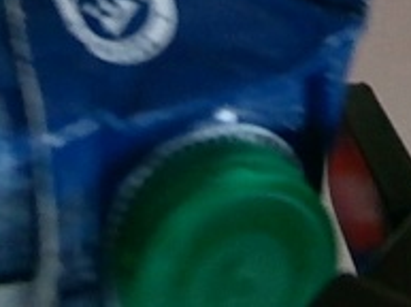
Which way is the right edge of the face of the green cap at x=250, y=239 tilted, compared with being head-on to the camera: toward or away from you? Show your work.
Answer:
Normal (right, down, forward): (0.31, 0.50, -0.81)
Result: Away from me
